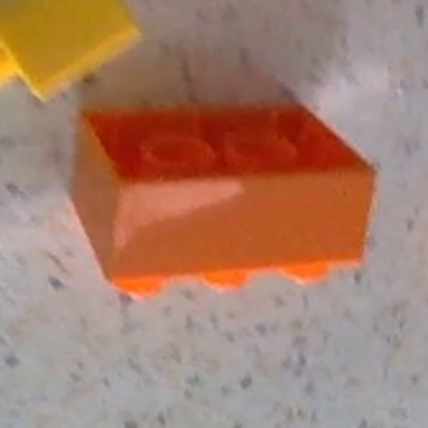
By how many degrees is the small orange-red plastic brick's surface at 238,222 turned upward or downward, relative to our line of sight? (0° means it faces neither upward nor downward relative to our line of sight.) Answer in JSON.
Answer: {"direction": "down", "degrees": 29}
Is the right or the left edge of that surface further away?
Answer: right
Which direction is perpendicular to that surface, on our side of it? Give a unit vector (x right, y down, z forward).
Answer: [0.30, 0.45, -0.84]
